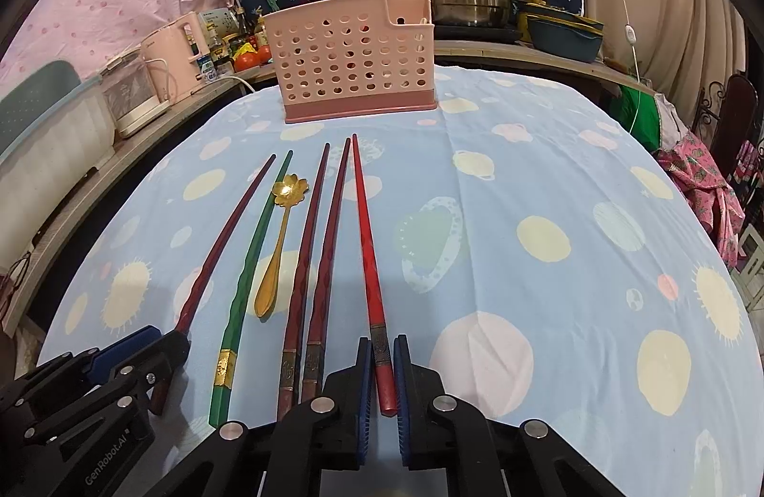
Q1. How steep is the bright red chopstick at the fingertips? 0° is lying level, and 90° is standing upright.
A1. 1°

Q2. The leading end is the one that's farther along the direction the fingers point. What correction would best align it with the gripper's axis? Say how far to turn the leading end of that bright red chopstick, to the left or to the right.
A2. Turn it to the right by 9°

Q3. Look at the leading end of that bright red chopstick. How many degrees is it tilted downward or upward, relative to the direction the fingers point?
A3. Upward by 35°

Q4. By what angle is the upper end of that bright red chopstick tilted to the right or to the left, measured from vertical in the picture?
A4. To the left by 7°

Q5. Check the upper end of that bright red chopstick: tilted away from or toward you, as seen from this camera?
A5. Away from me

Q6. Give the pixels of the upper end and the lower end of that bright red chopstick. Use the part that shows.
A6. 354,133 and 390,416

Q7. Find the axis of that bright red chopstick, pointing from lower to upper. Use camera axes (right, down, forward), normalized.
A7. x=-0.12, y=-0.69, z=0.71

